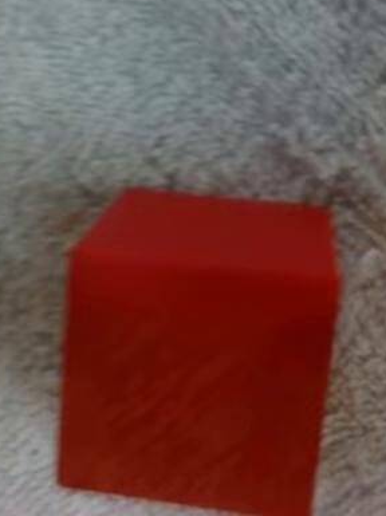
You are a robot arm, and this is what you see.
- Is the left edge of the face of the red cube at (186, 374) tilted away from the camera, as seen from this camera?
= yes
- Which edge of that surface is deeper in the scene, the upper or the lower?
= lower
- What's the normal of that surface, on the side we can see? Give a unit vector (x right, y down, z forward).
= (-0.12, 0.28, -0.95)
